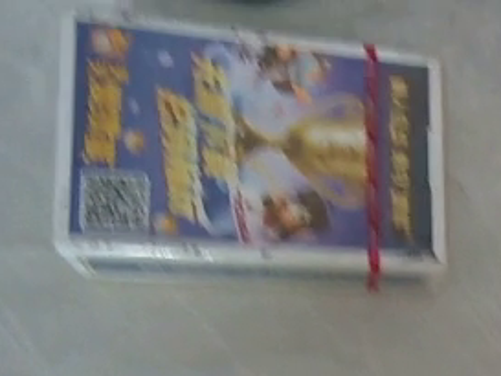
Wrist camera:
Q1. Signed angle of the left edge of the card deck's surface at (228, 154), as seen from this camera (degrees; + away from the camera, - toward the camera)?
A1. 7

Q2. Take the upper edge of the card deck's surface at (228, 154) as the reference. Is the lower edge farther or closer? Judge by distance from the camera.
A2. closer

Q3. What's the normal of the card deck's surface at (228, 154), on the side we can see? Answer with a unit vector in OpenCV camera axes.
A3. [-0.09, -0.43, -0.90]

